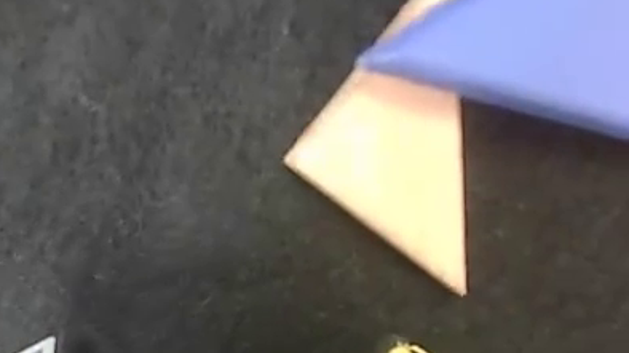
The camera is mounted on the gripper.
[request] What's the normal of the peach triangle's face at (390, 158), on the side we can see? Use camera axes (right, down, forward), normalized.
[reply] [0.20, 0.12, -0.97]
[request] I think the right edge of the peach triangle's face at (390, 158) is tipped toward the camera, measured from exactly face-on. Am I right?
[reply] No.
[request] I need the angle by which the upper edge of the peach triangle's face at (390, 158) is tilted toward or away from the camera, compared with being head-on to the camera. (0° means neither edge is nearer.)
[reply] 6° toward the camera.
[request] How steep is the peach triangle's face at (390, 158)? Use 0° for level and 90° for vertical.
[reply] 4°.
